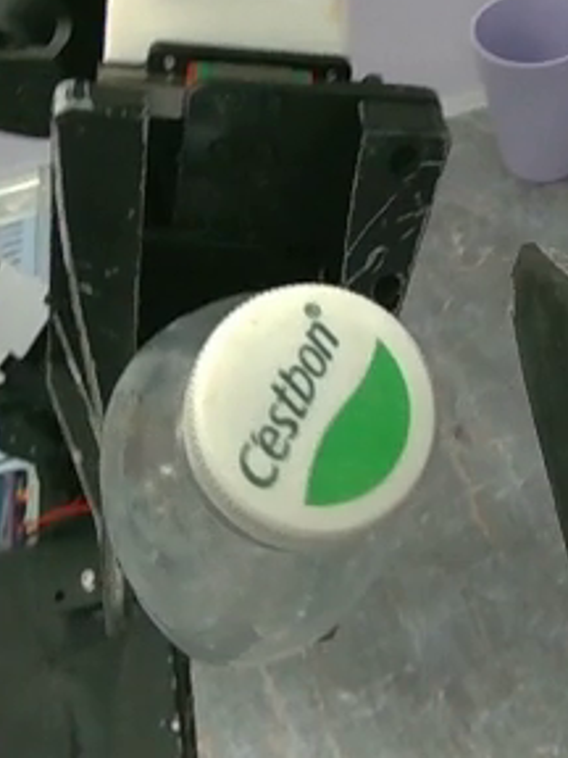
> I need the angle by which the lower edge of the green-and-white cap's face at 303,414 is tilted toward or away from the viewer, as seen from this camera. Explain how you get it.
Normal (right, down, forward): (0.12, -0.16, -0.98)
Result: 7 deg toward.
